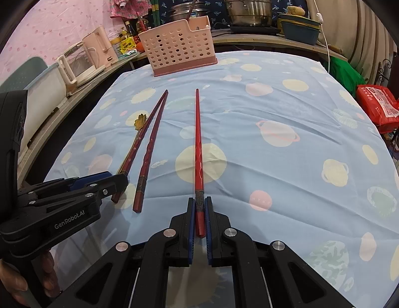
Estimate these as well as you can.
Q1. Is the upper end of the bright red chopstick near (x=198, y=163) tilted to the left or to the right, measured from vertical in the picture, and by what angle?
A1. to the left by 1 degree

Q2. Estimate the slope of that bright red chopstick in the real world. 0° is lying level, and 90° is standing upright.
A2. 2 degrees

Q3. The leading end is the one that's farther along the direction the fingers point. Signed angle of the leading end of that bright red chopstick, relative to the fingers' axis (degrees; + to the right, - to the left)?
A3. -2

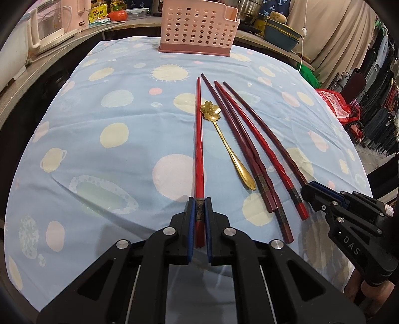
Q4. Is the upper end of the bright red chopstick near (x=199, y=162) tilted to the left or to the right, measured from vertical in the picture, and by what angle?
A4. to the left by 1 degree

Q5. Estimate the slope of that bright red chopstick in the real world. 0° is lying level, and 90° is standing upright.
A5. 1 degree

